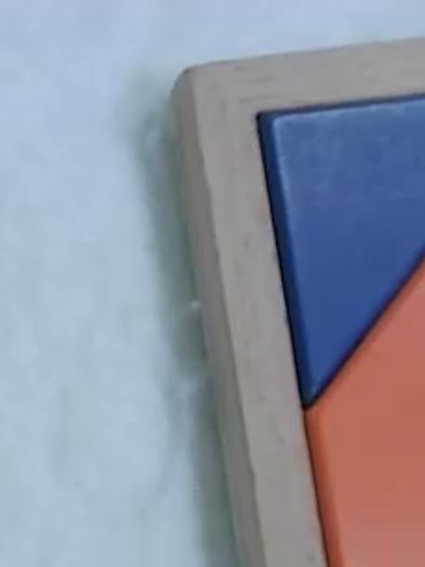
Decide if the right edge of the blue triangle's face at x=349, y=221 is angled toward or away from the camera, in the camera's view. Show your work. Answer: Normal (right, down, forward): x=0.36, y=-0.24, z=-0.90
Result: Away from the camera
